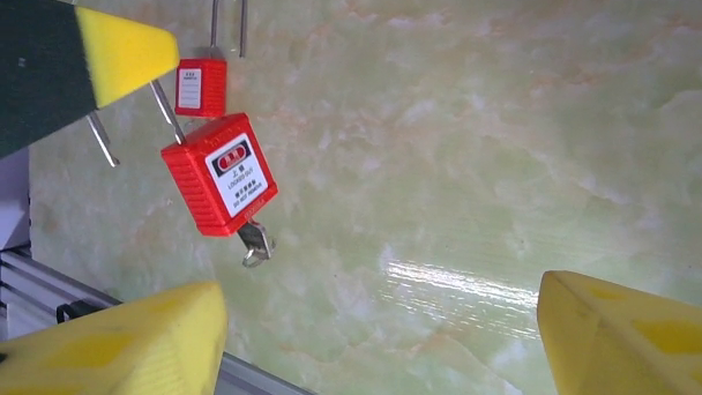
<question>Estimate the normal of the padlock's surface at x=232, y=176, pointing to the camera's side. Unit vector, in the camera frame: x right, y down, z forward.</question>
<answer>x=0.83, y=-0.01, z=-0.56</answer>
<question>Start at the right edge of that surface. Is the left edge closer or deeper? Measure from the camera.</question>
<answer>closer</answer>
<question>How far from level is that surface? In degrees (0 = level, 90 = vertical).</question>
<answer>88 degrees</answer>
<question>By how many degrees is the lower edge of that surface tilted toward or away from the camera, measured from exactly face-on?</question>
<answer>2 degrees toward the camera</answer>
